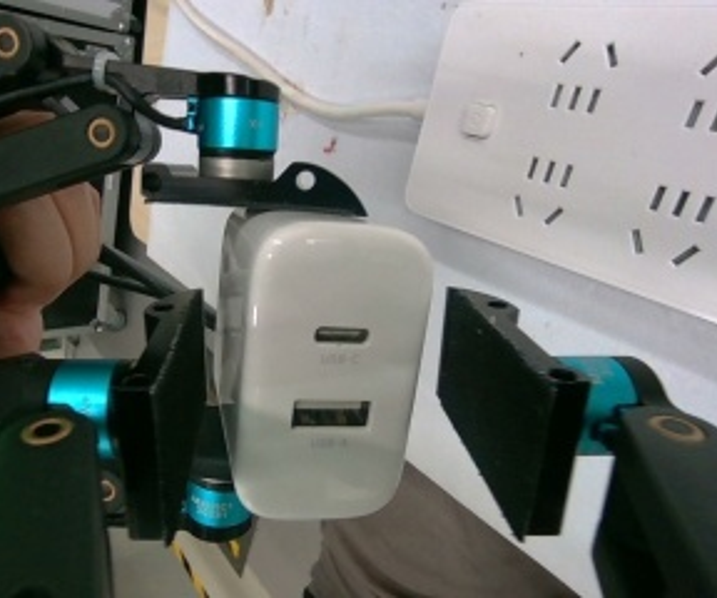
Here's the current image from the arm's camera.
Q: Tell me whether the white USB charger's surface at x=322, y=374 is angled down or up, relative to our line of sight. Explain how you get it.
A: Normal (right, down, forward): (0.26, 0.24, -0.94)
Result: Down
